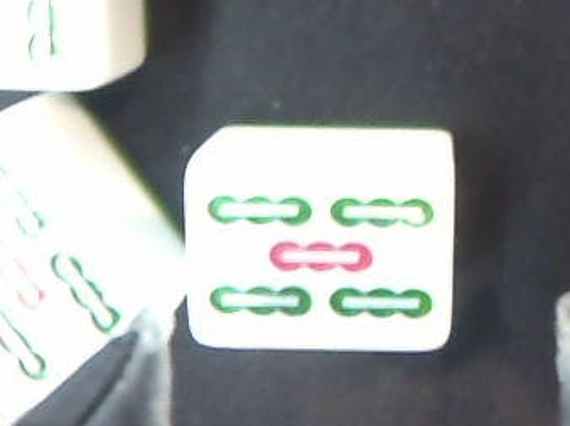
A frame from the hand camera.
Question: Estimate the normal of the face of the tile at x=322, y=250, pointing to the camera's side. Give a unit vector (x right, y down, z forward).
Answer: [-0.21, 0.34, -0.92]

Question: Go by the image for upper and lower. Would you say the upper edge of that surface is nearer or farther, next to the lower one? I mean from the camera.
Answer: nearer

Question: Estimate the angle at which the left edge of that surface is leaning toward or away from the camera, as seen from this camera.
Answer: 10° away from the camera

